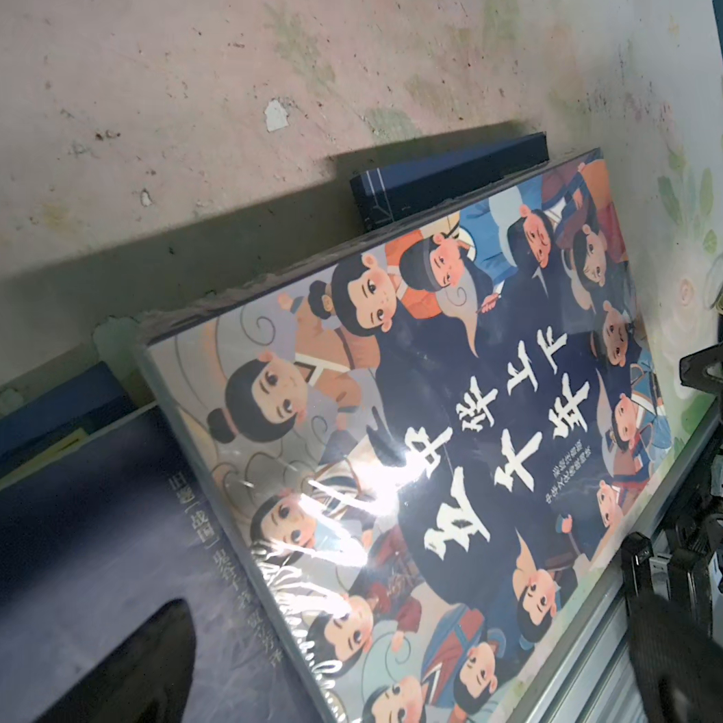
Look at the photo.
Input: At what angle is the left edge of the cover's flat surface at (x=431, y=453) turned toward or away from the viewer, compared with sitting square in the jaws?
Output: 36° toward
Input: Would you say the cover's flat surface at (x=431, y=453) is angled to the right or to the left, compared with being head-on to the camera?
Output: right
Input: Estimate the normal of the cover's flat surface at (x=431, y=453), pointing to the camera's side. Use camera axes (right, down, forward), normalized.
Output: x=0.51, y=0.00, z=-0.86
